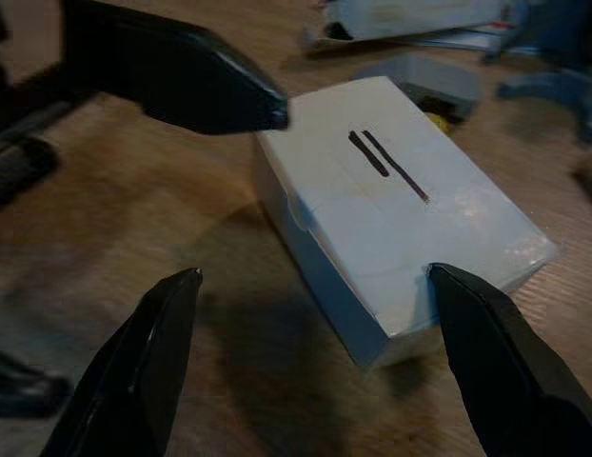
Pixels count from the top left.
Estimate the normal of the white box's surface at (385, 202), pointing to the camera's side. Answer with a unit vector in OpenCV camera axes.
[0.07, -0.59, -0.80]
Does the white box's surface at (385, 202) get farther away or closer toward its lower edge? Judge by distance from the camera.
Closer
